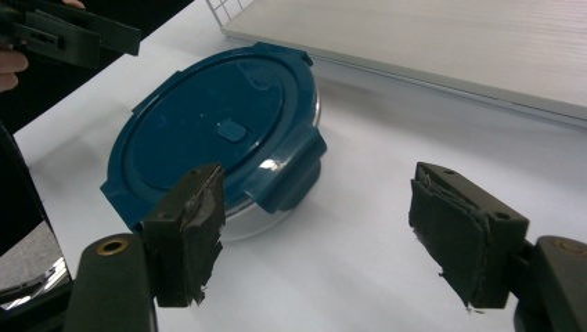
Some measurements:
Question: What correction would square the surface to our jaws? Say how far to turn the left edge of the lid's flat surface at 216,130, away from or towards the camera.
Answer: Turn it towards the camera by 19 degrees

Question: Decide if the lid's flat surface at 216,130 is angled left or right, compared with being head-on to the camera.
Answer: Left

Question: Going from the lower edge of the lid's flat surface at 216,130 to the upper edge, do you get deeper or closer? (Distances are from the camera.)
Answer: Deeper

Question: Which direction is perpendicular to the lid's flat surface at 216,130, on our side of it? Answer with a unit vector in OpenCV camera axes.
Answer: (-0.31, -0.53, -0.79)

